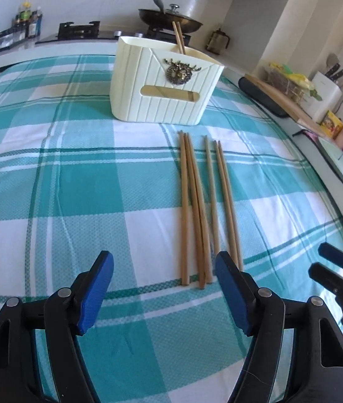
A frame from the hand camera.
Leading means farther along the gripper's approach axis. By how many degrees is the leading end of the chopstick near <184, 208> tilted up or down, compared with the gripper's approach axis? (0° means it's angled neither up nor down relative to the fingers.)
40° up

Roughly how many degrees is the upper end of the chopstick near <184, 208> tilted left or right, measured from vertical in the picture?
0°

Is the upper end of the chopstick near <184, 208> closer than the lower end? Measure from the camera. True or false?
false

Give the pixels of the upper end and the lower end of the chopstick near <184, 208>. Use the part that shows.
<182, 131> and <183, 285>

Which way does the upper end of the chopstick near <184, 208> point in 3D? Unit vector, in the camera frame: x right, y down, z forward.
(0.03, -0.81, 0.58)

